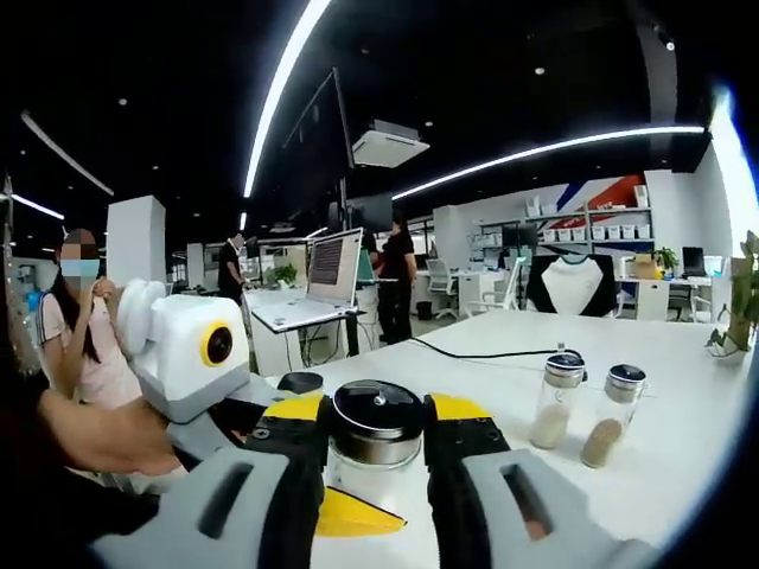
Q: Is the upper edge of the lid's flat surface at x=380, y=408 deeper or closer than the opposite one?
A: deeper
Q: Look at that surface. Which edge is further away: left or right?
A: the right edge
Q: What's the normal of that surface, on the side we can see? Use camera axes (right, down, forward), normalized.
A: [0.09, -0.97, -0.24]
